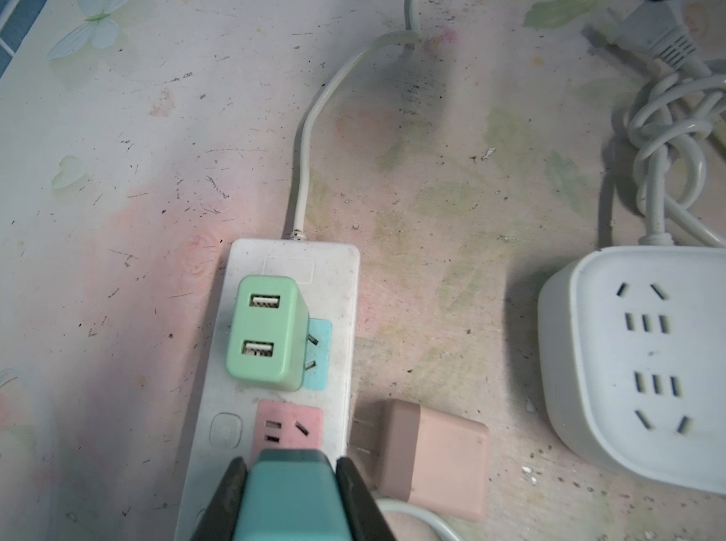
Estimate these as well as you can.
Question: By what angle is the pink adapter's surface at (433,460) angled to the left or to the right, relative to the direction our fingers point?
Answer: Left by 11 degrees.

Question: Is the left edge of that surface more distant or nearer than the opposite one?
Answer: Nearer.

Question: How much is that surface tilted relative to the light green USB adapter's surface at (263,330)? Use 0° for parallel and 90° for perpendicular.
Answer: 4 degrees.

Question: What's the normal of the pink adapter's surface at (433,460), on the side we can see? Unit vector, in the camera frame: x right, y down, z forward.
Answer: [0.09, -0.33, -0.94]

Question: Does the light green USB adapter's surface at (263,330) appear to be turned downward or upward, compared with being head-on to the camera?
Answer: Up.

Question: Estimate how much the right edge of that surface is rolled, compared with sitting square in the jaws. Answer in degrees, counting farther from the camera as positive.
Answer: -9

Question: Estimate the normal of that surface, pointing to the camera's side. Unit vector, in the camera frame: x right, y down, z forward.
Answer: [0.08, -0.39, -0.92]

